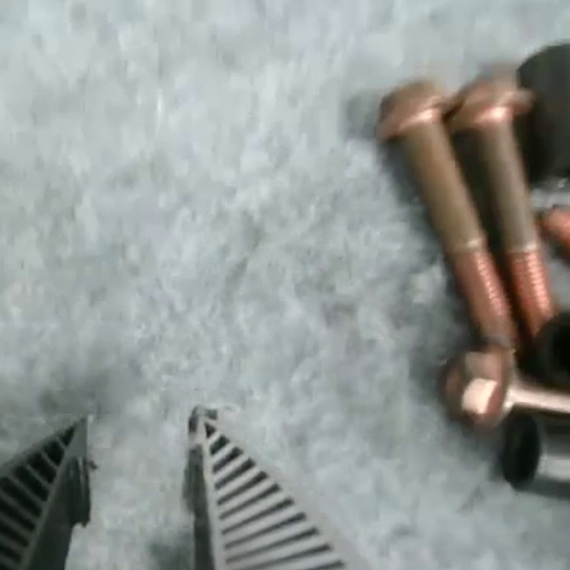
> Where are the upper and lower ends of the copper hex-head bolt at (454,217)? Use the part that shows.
(403,85) and (505,350)
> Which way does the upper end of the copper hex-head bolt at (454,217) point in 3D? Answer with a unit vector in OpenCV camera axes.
(-0.29, -0.93, 0.24)
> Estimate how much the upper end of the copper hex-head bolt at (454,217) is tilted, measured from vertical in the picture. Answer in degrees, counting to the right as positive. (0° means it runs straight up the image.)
-21
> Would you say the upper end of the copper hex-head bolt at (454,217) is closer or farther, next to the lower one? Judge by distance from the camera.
farther
